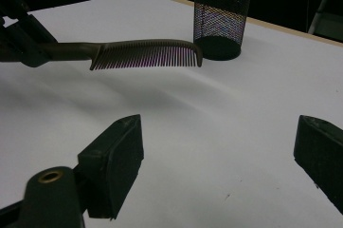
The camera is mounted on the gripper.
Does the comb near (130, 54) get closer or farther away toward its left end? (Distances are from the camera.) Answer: Farther away.
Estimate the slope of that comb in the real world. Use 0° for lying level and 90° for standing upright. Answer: 2°.
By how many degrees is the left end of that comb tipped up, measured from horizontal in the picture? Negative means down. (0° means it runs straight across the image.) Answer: 1
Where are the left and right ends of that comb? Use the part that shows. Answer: (40, 52) and (202, 55)
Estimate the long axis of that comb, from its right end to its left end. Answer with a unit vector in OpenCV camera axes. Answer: [-0.99, -0.01, 0.11]
